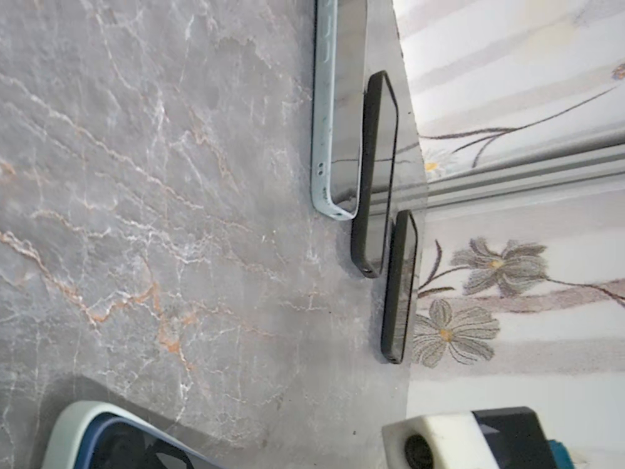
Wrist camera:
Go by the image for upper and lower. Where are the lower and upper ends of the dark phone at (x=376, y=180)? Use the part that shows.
(x=368, y=277) and (x=384, y=69)

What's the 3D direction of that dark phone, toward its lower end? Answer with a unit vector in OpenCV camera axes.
(0.00, 0.96, -0.28)

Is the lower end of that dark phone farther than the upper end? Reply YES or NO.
NO

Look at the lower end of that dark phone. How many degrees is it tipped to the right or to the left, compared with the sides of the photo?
Left by 5 degrees.

